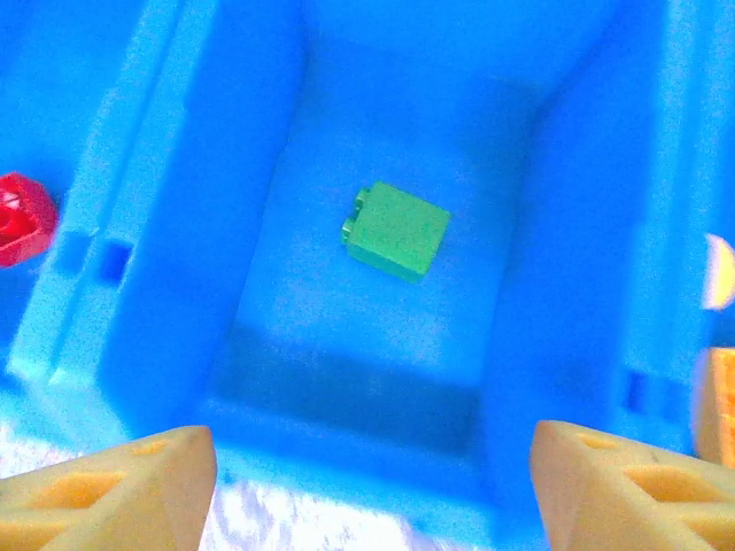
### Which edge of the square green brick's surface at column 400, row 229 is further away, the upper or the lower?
Upper.

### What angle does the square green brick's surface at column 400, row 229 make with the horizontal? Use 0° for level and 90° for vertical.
3 deg.

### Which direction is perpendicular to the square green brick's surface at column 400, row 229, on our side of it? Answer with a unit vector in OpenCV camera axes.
[0.02, -0.11, -0.99]

